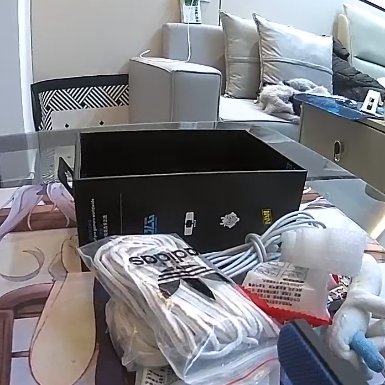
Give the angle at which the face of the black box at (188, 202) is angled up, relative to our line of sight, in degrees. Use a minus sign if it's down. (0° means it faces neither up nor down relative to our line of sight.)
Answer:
-27
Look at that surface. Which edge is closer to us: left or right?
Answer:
left
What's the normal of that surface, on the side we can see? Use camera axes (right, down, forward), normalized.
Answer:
x=0.29, y=0.41, z=-0.86
